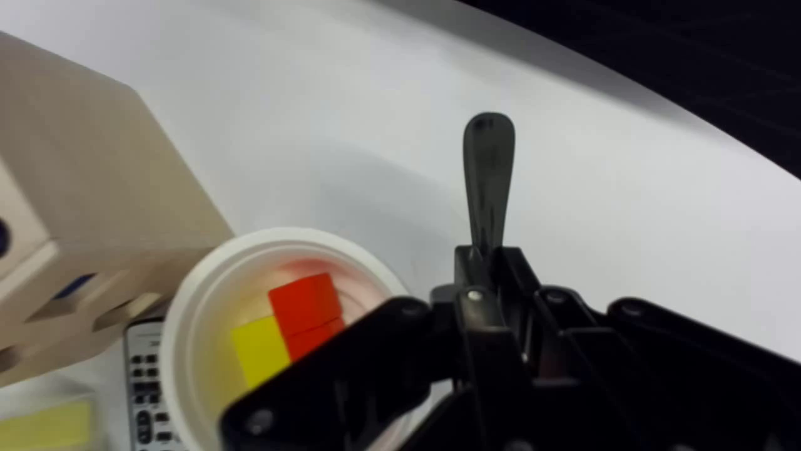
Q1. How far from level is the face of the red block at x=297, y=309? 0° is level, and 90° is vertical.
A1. 15°.

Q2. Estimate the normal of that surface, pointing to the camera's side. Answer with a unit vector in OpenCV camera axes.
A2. x=-0.01, y=-0.25, z=-0.97

